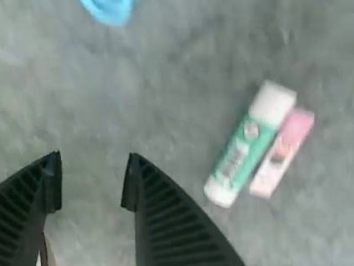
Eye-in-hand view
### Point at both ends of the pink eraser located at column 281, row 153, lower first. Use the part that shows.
column 256, row 196 and column 305, row 109

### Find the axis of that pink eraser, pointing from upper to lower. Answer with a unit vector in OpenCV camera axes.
(-0.41, 0.88, 0.25)

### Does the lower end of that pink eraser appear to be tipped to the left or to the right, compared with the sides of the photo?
left

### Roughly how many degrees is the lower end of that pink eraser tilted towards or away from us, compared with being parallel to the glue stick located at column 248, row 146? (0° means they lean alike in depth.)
4 degrees away

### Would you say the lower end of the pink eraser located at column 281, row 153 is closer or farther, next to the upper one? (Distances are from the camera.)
farther

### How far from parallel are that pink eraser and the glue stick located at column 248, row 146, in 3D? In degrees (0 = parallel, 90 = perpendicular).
4 degrees

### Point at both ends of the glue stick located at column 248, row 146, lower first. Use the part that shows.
column 214, row 202 and column 283, row 87

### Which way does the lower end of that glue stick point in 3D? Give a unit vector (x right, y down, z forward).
(-0.46, 0.87, 0.20)

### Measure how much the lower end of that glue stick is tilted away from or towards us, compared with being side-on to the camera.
9 degrees away

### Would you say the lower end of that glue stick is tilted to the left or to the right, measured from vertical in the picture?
left

